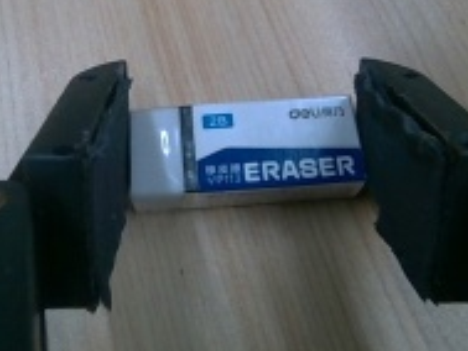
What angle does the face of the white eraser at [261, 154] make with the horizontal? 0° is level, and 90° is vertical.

5 degrees

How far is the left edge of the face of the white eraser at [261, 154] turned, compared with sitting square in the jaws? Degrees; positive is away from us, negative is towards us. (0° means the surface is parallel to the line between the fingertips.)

-2

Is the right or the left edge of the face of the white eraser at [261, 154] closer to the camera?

The left edge

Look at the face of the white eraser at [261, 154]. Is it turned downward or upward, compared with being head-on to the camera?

Upward

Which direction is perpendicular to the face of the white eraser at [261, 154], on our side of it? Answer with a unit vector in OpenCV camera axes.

[0.10, -0.24, -0.96]

